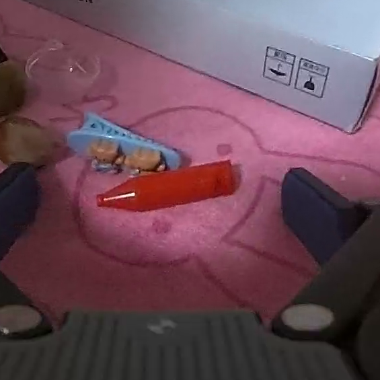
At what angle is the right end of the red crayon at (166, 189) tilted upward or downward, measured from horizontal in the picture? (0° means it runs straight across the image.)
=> 11° upward
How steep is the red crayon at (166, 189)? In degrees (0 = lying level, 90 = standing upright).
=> 3°
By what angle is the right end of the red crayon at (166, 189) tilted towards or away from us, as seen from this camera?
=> 7° away from us
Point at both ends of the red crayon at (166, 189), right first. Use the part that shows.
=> (235, 175) and (97, 202)
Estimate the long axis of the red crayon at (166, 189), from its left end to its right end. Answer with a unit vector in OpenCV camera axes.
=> (0.97, -0.20, 0.17)
